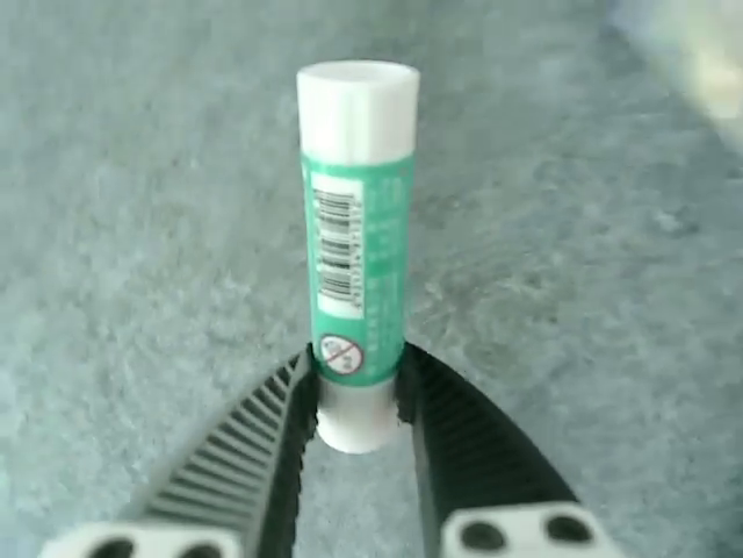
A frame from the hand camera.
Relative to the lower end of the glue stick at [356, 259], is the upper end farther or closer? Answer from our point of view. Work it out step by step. Ends: upper [358, 61]; lower [354, 452]
Axis, lower to upper (right, down, forward): [0.02, -0.90, -0.43]
Result: Closer
